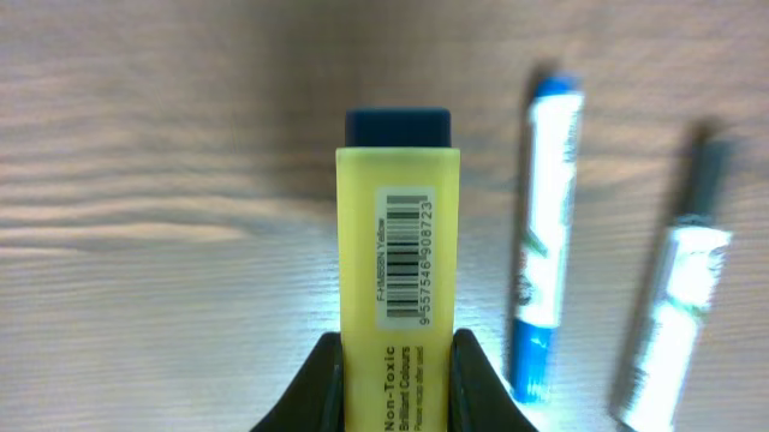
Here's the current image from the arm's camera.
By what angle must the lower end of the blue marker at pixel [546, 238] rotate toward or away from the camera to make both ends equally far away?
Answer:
turn it toward the camera by 12 degrees
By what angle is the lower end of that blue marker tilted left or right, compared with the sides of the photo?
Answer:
left by 7 degrees
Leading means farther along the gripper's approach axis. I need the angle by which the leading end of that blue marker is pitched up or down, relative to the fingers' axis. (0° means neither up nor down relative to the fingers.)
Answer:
up by 73 degrees
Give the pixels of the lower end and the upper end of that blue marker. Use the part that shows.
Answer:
[523, 403] and [566, 74]
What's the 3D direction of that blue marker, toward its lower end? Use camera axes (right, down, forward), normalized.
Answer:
(-0.06, 0.99, 0.16)
